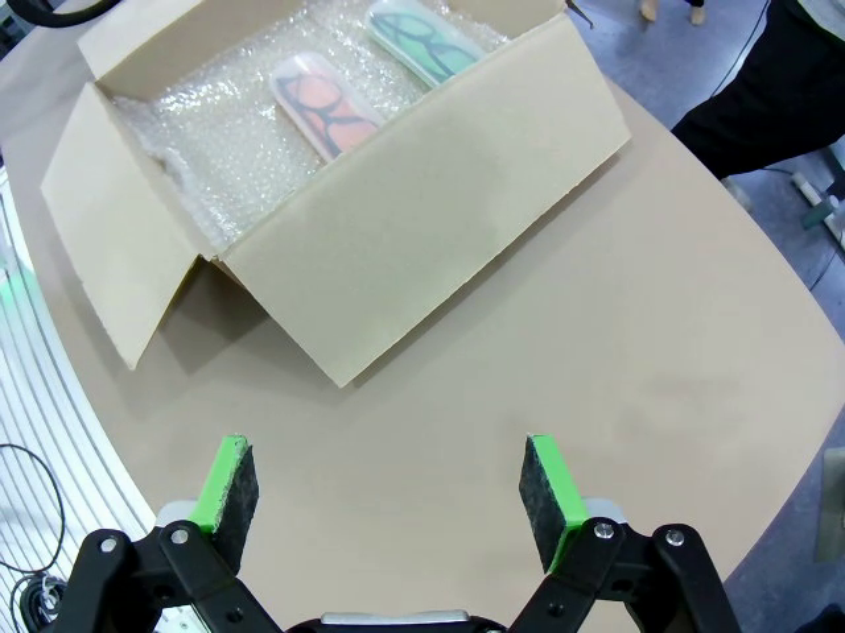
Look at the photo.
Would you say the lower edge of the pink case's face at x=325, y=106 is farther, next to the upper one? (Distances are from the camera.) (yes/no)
no
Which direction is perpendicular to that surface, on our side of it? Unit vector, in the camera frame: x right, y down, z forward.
(-0.04, -0.21, -0.98)
